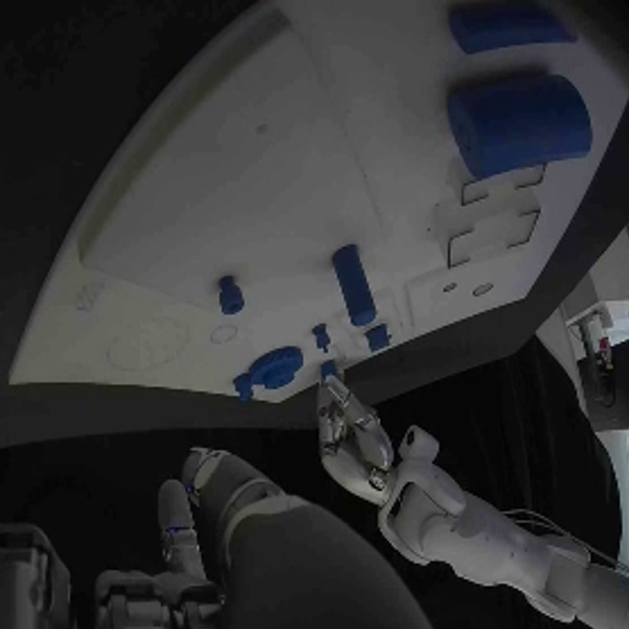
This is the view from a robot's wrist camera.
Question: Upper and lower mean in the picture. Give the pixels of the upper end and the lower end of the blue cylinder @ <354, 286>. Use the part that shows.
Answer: <341, 247> and <366, 324>

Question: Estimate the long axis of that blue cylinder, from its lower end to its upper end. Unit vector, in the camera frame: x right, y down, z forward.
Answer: (-0.30, -0.88, 0.37)

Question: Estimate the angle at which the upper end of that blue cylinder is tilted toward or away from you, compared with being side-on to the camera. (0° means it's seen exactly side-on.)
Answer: 24 deg away from me

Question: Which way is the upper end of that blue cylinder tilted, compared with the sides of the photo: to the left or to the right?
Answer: to the left

